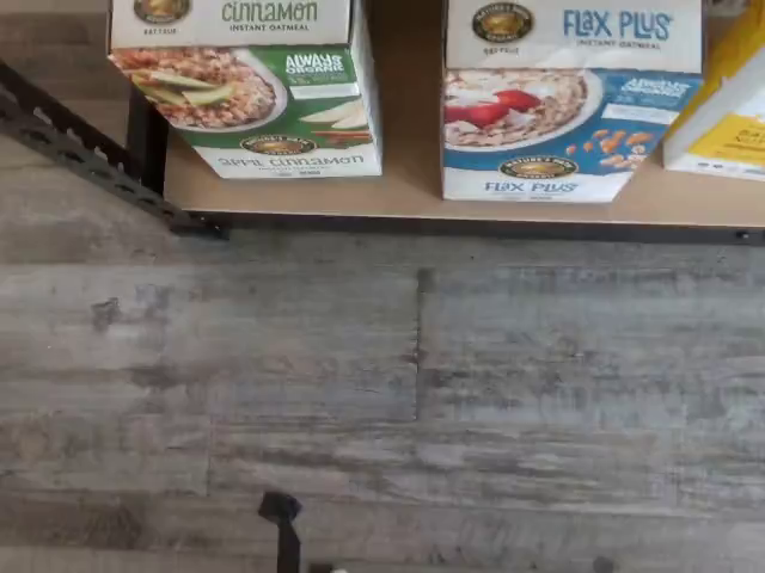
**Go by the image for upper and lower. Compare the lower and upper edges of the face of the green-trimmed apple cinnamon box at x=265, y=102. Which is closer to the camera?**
Upper.

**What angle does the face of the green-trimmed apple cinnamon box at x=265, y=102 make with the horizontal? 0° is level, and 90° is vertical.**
87 degrees.

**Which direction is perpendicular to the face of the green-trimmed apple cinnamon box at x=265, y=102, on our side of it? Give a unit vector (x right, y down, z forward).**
x=-0.01, y=0.98, z=-0.17

